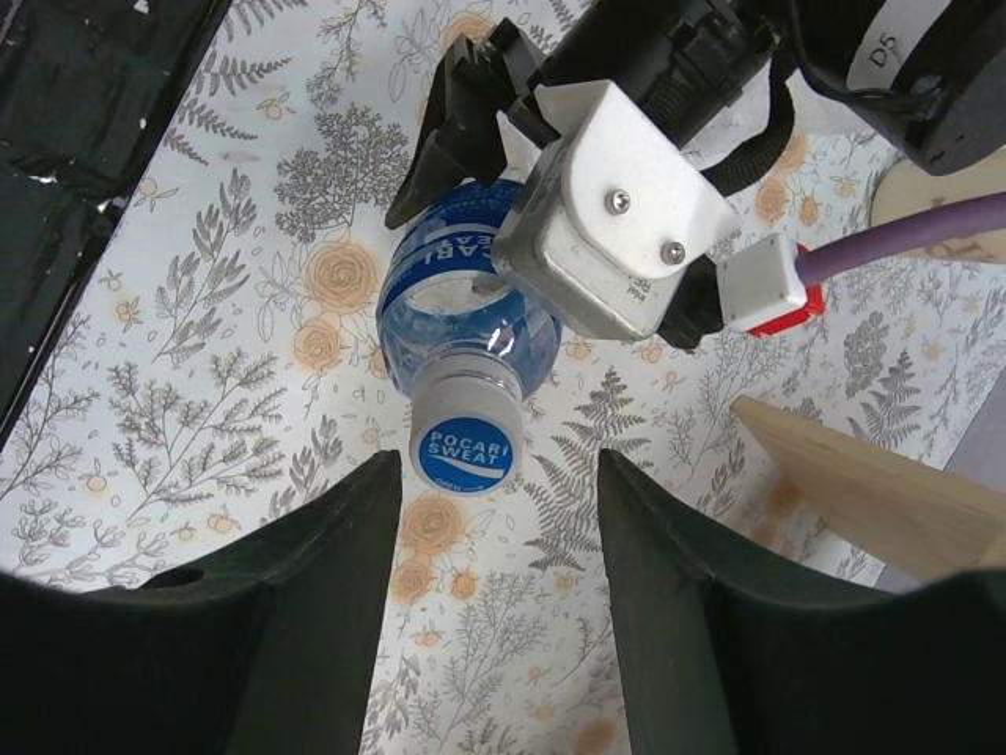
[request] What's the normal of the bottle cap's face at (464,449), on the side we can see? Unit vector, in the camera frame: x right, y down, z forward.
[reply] (0.04, 0.45, -0.89)
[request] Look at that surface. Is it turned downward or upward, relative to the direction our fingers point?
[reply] Up.
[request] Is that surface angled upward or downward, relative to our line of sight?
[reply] Down.
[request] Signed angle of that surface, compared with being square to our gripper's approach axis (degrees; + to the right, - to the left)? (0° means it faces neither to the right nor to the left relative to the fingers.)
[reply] 3
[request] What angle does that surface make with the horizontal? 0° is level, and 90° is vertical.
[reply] 22°.
